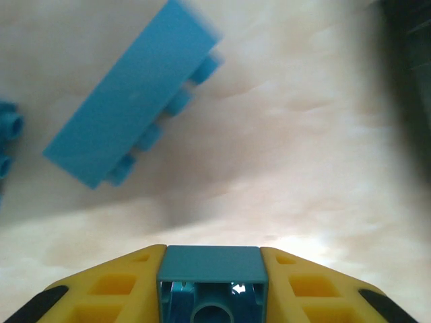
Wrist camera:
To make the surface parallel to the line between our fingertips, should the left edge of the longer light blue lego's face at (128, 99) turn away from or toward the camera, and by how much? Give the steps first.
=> Normal (right, down, forward): x=0.19, y=0.16, z=-0.97
Line between the fingertips: x=1.00, y=0.01, z=0.01
Result: Turn it away from the camera by 10 degrees.
